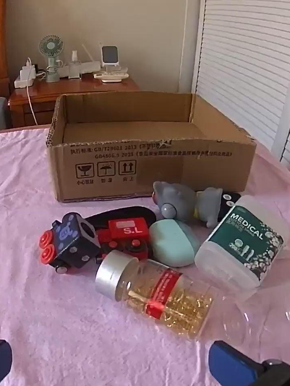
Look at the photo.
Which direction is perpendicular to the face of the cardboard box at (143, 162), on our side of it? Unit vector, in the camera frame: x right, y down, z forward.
x=0.20, y=0.55, z=-0.81
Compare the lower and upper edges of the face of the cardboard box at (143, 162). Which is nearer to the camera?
The upper edge
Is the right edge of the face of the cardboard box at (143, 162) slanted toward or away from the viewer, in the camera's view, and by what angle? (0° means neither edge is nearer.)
13° away from the viewer
